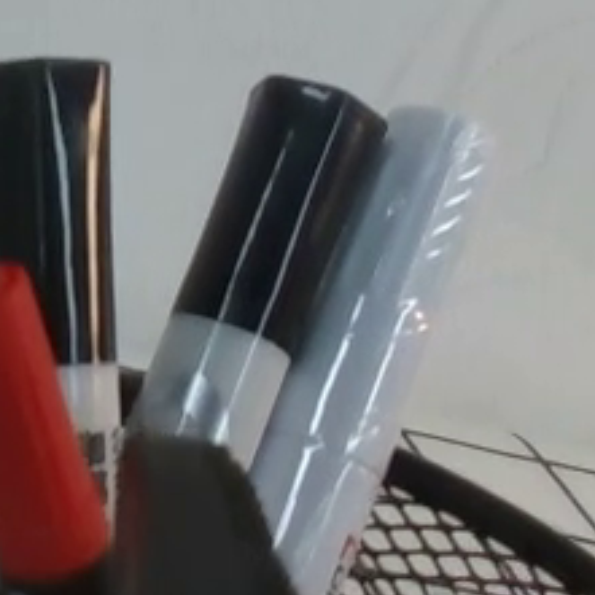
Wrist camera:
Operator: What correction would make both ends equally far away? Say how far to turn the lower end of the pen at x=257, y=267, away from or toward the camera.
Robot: Turn it 10° away from the camera
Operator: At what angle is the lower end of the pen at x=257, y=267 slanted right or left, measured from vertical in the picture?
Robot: 22° left
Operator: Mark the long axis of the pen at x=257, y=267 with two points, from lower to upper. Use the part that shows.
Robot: x=185, y=444 and x=330, y=87
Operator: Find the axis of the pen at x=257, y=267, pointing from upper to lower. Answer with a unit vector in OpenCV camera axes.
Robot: [-0.36, 0.92, -0.17]
